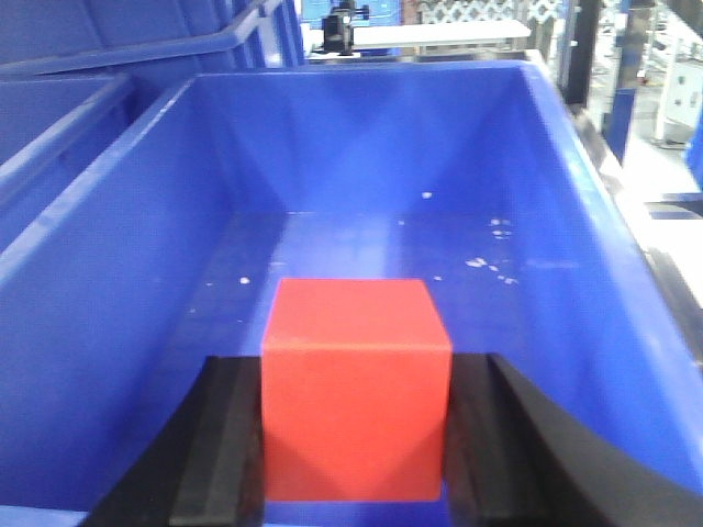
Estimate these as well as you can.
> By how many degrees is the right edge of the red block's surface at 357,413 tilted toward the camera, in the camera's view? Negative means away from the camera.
-1
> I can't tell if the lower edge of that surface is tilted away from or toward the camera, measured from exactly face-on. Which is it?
Away from the camera
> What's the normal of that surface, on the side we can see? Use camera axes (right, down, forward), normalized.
x=0.00, y=0.40, z=-0.92
